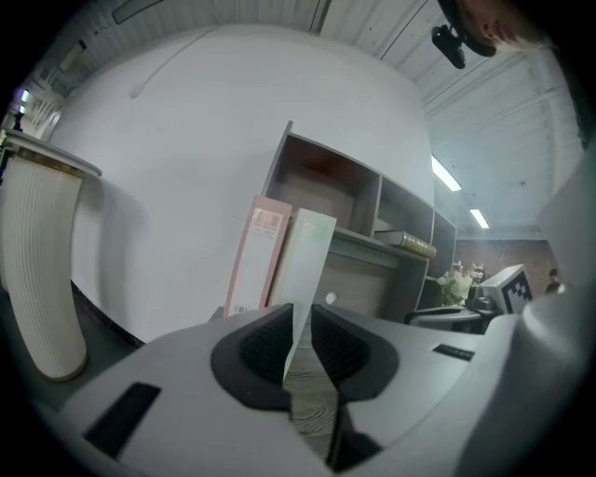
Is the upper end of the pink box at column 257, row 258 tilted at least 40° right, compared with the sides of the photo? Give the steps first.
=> Ends: upper column 275, row 200; lower column 241, row 320
Result: No.
